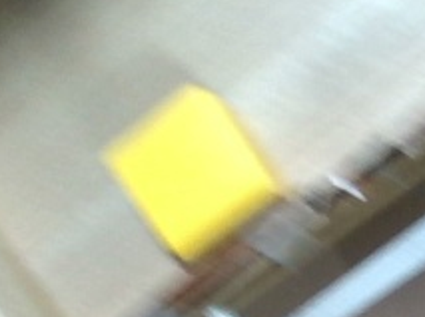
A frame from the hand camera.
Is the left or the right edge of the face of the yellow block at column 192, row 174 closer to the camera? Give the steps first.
Normal (right, down, forward): x=-0.31, y=-0.23, z=-0.92
Result: right
